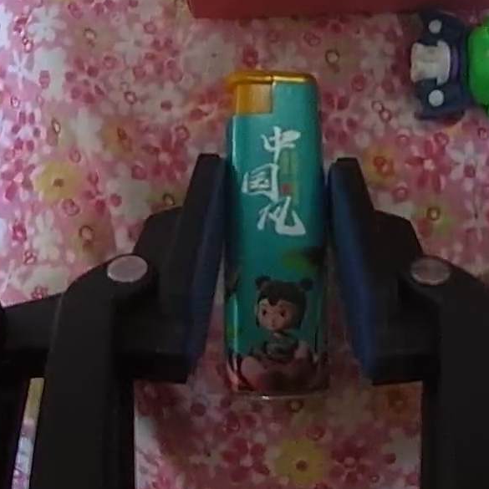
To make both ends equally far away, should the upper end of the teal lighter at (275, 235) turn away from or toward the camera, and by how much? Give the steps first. Ends: upper (273, 71); lower (276, 396)
Axis, lower to upper (right, down, forward): [0.01, -1.00, 0.05]
Result: Turn it toward the camera by 4°.
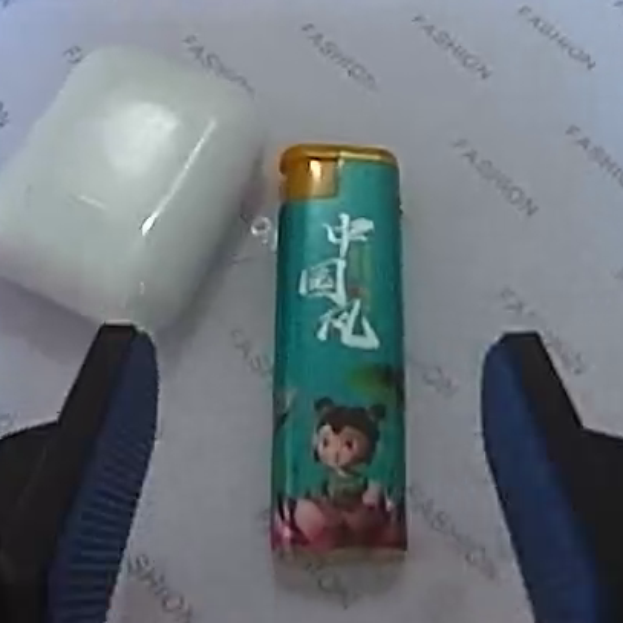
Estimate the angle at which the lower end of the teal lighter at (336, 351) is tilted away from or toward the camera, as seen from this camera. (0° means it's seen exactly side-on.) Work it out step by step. Ends: lower (329, 559); upper (343, 143)
Axis, upper to lower (right, down, forward): [-0.04, 0.93, -0.35]
Result: Toward the camera by 19°.
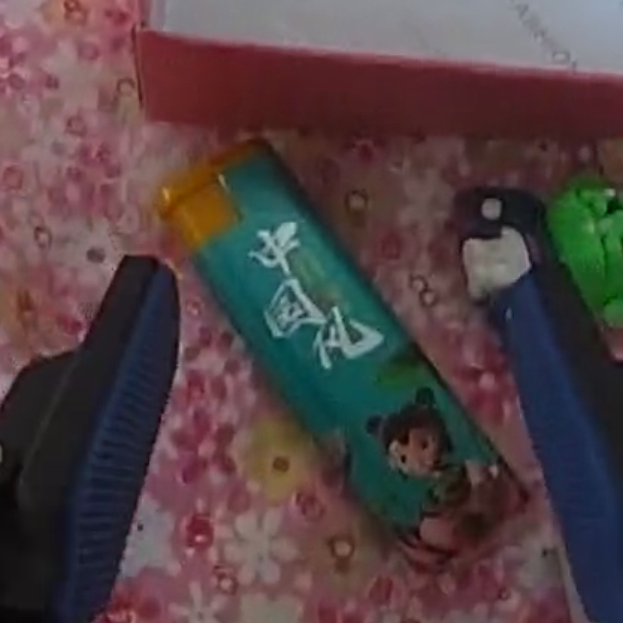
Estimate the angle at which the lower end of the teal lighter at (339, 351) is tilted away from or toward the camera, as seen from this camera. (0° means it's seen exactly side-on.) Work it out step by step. Ends: lower (475, 542); upper (208, 155)
Axis, upper to lower (right, down, forward): [0.55, 0.82, -0.13]
Result: Toward the camera by 5°.
